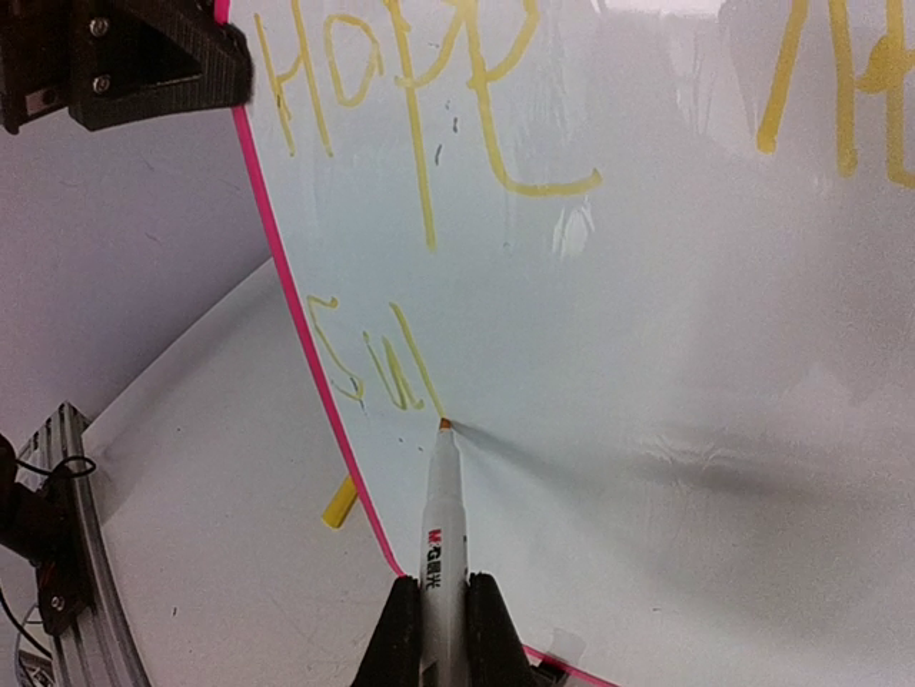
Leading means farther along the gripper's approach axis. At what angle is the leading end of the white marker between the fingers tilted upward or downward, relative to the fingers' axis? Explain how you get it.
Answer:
Ends: upper (444, 420); lower (442, 686)
Axis, lower to upper (right, down, forward): [-0.02, -0.43, 0.90]
Fingers: [-0.02, -0.44, 0.90]
Result: 1° down
